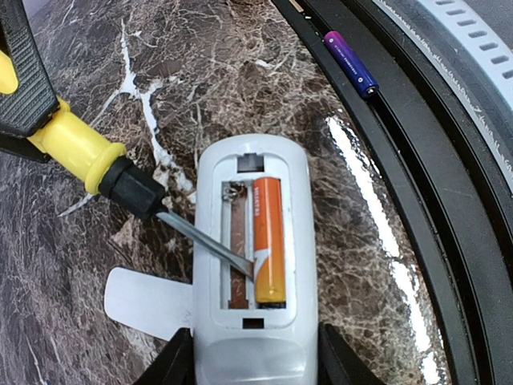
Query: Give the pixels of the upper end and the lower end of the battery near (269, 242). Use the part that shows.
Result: (265, 177) and (272, 307)
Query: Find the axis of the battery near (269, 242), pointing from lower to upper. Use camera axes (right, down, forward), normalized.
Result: x=-0.04, y=-0.93, z=0.37
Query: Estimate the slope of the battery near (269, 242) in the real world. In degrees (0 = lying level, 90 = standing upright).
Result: 4°.
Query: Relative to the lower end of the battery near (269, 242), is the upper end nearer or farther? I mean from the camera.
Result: Farther.
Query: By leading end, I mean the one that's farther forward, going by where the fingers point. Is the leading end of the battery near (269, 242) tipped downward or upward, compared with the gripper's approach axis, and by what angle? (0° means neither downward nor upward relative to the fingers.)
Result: 44° upward.
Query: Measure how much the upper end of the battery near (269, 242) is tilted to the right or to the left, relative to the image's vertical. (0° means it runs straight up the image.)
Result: 3° to the left.
